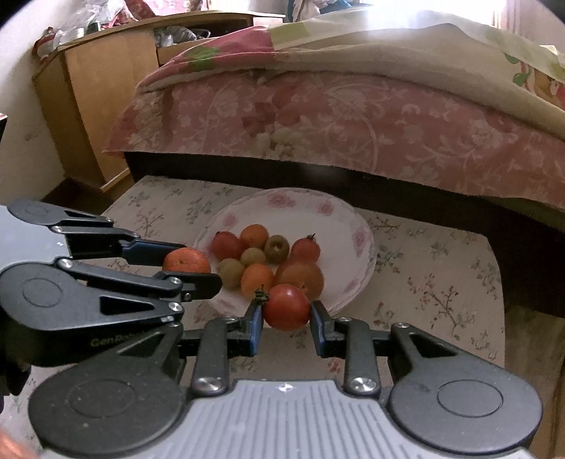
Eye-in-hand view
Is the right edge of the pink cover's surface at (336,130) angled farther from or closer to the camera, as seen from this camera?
closer to the camera
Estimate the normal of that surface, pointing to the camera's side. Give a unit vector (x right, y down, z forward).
[-0.42, 0.33, -0.85]
